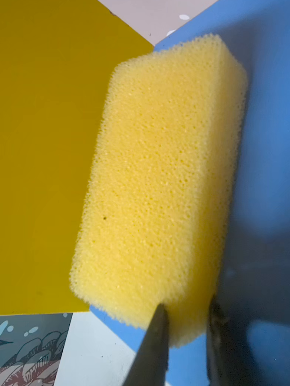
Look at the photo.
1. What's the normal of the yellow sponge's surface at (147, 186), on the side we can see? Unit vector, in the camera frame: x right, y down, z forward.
[-0.68, -0.16, -0.72]
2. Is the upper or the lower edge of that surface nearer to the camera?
Lower.
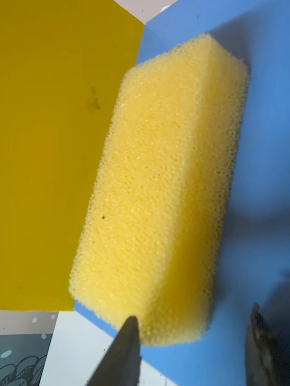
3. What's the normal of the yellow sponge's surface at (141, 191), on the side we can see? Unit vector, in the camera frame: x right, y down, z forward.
[-0.76, -0.24, -0.60]
